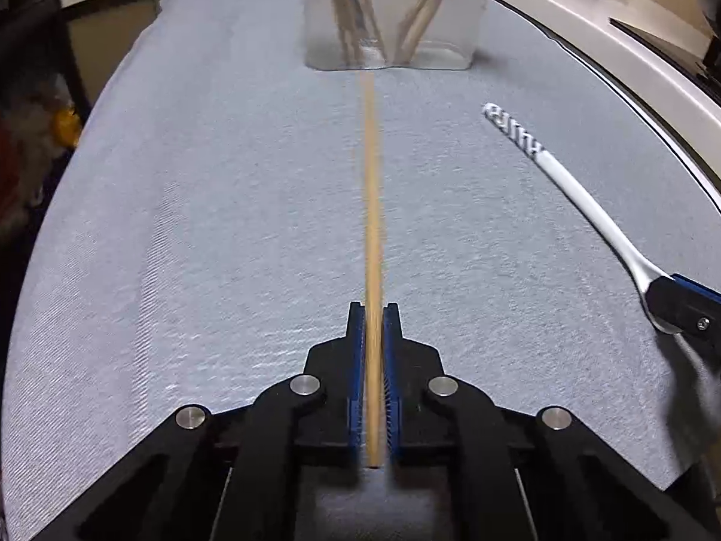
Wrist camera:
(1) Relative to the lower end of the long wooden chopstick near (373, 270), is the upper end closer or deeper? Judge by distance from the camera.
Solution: Deeper
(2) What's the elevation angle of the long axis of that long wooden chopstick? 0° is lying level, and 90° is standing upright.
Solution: 2°
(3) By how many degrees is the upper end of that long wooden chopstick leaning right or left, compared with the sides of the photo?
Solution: 1° left
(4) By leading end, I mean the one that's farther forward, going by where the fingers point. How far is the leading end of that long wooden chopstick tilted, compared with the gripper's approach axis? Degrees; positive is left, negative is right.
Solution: 1
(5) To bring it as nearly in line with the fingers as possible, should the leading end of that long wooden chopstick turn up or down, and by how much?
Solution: Turn it 31° down
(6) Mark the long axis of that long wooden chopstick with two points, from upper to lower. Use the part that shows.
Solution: (370, 72) and (376, 467)
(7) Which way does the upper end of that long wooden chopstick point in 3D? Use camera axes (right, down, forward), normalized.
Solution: x=0.01, y=-0.81, z=0.58
